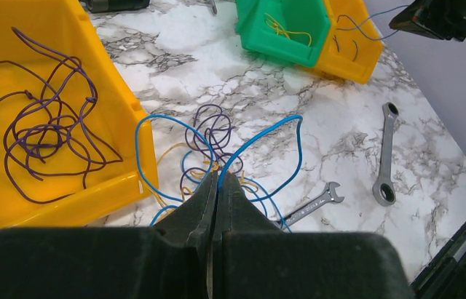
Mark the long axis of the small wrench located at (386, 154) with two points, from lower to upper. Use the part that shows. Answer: (381, 205) and (391, 102)
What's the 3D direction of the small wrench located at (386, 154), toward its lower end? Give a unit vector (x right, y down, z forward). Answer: (-0.40, 0.69, -0.61)
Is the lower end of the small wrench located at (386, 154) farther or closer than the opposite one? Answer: Closer
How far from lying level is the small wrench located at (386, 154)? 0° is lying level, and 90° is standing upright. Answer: 1°
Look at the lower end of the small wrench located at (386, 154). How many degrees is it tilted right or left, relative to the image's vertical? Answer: Left by 5°
